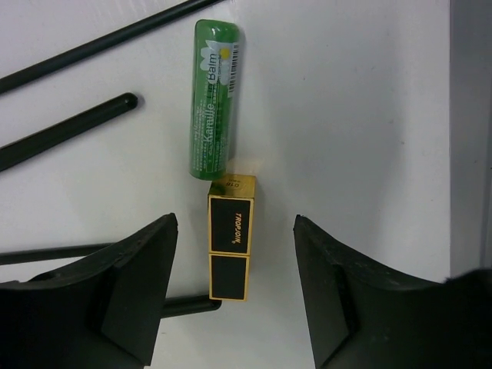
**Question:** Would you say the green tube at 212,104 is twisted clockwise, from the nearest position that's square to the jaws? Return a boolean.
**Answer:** true

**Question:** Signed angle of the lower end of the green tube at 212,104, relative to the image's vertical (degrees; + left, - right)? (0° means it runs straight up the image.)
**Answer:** 5

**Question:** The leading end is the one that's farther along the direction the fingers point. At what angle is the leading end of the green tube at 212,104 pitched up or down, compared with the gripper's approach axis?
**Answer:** 68° up

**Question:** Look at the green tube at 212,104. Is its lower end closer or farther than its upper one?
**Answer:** farther

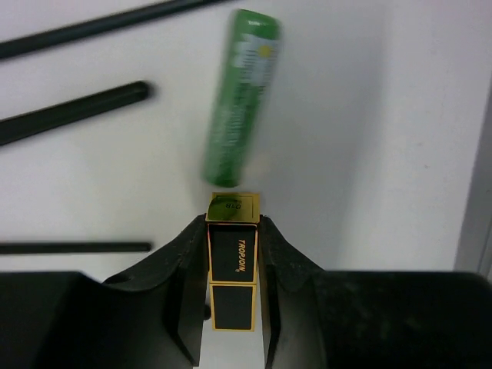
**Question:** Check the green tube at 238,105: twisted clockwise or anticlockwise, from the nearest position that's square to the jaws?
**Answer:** clockwise

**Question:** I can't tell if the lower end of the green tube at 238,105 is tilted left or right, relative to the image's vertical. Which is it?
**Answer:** left

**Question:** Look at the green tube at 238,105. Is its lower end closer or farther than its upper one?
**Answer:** farther

